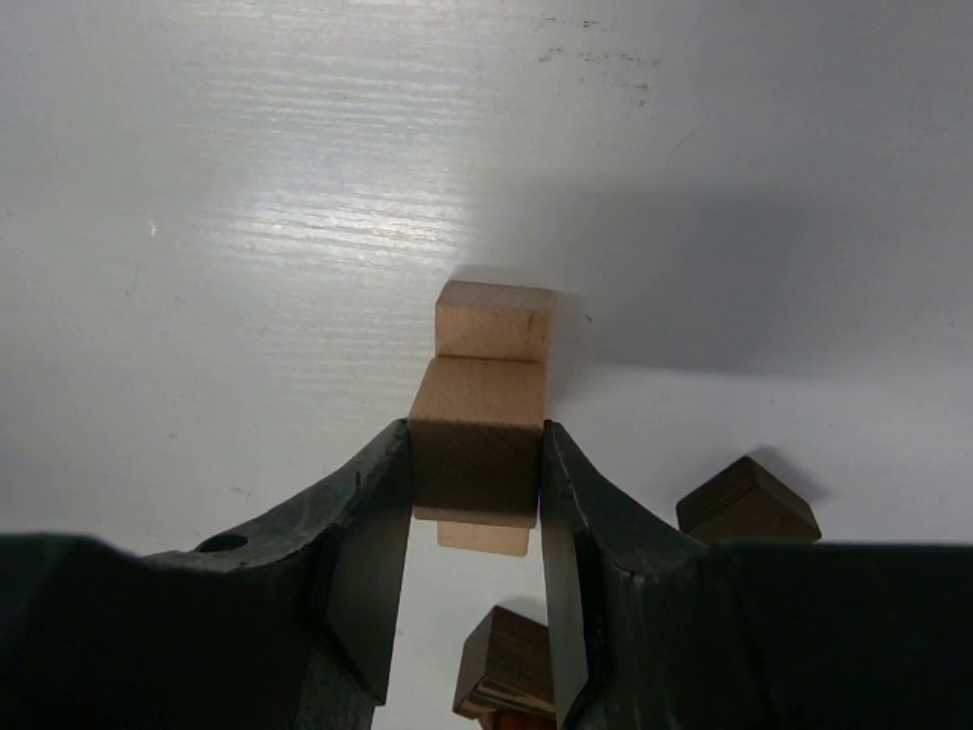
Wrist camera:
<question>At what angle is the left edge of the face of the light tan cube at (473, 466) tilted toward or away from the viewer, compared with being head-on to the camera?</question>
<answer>7 degrees away</answer>
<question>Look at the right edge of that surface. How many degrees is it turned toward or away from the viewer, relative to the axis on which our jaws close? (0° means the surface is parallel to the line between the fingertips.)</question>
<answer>4 degrees toward</answer>
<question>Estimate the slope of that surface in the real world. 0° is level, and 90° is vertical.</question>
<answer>8 degrees</answer>
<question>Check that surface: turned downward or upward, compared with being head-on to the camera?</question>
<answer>down</answer>
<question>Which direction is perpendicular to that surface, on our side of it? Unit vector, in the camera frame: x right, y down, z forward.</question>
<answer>x=-0.09, y=0.40, z=-0.91</answer>
